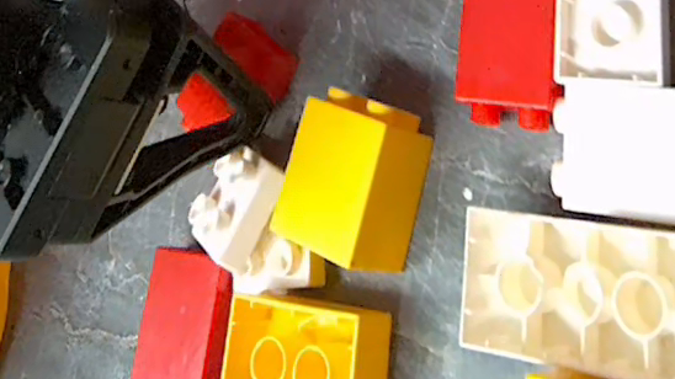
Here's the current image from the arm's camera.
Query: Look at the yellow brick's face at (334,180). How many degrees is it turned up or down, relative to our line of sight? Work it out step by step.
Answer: Normal (right, down, forward): (-0.55, -0.10, -0.83)
Result: up by 7°
